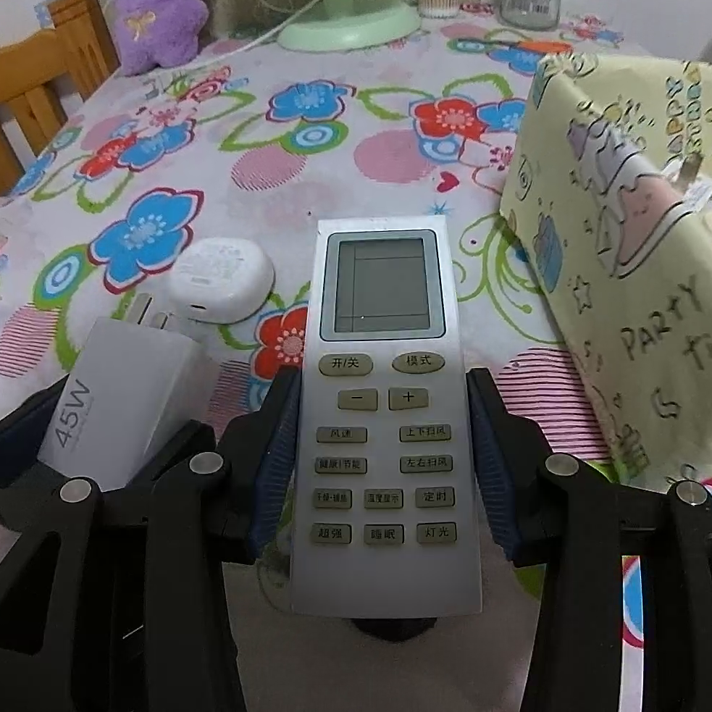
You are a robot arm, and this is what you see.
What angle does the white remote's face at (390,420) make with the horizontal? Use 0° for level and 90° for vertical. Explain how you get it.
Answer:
Normal (right, down, forward): x=-0.13, y=-0.45, z=-0.88
Up: x=-0.13, y=-0.51, z=-0.85
Result: 4 degrees
